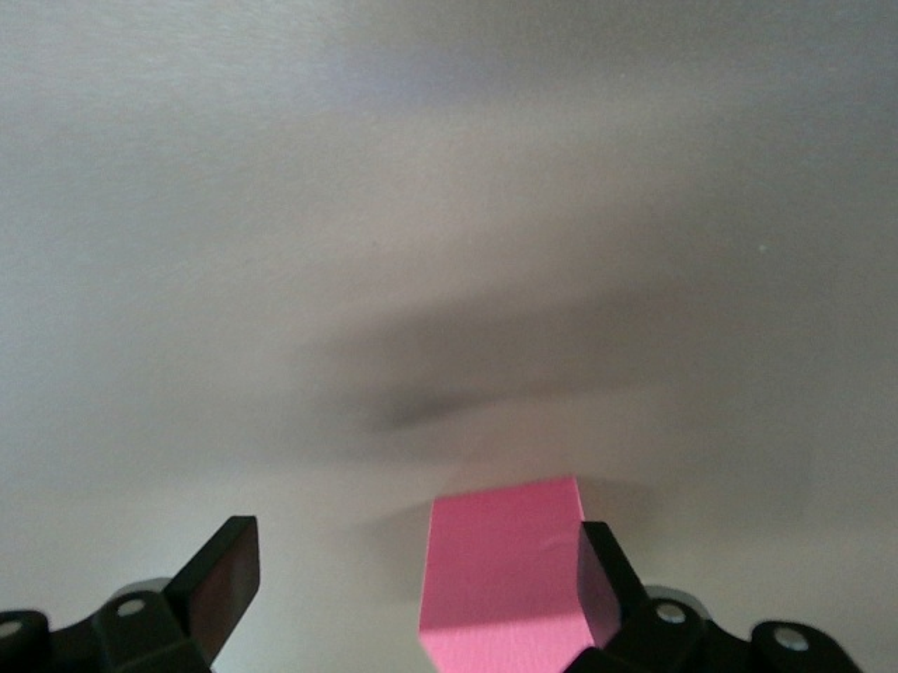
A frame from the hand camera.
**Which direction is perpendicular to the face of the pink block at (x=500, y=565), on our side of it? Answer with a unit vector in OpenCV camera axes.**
(-0.30, -0.84, -0.45)

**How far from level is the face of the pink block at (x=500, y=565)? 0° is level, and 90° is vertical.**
88°.

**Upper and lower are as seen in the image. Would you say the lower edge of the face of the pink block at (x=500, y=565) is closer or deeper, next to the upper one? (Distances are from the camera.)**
Closer.

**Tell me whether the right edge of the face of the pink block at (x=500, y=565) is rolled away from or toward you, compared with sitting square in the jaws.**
Toward.

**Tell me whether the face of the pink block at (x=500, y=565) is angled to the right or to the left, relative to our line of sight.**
Left.

